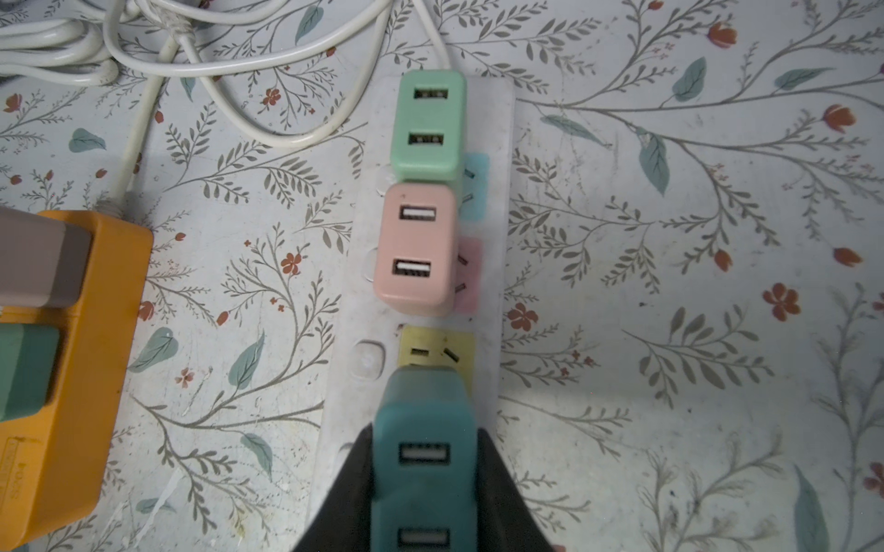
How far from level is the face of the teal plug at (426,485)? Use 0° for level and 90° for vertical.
9 degrees
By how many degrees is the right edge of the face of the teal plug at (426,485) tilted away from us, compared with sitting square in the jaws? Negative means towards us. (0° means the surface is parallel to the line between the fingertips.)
-1
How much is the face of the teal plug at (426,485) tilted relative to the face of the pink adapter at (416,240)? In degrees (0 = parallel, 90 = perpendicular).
8 degrees
